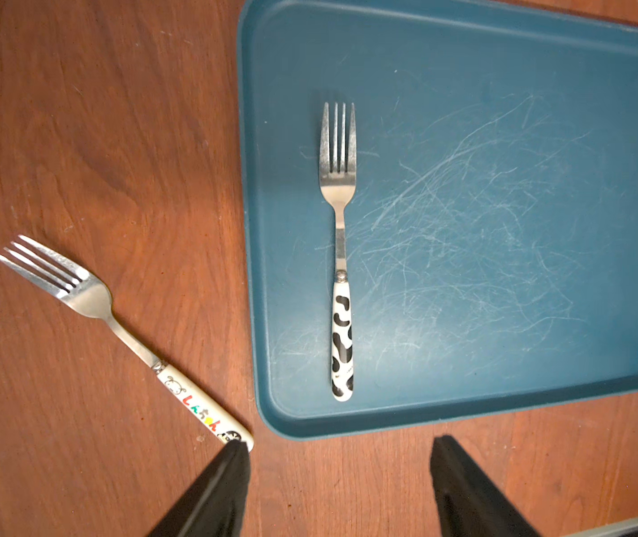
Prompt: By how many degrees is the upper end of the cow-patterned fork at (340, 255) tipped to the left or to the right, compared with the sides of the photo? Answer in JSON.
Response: {"direction": "left", "degrees": 1}

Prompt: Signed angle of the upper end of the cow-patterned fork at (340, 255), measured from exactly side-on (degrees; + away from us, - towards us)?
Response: -7

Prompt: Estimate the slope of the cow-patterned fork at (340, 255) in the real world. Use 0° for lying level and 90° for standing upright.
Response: 5°

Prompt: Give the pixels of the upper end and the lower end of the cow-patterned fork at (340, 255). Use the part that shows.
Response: (337, 103) and (343, 401)

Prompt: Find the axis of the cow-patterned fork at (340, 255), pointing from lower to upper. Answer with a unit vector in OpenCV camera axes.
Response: (-0.03, -0.99, -0.14)

